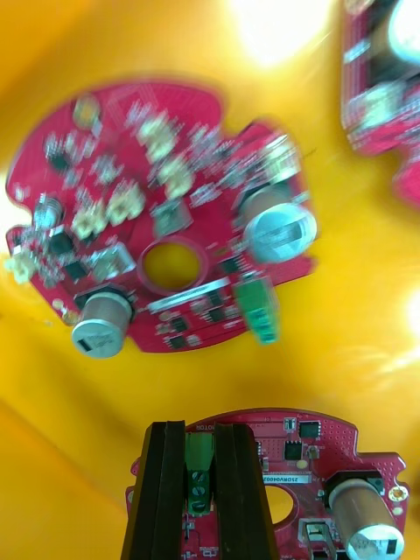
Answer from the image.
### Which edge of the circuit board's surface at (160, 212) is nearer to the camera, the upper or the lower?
The upper edge.

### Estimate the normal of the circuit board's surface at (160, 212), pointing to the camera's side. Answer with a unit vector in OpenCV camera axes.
(0.03, 0.56, -0.83)

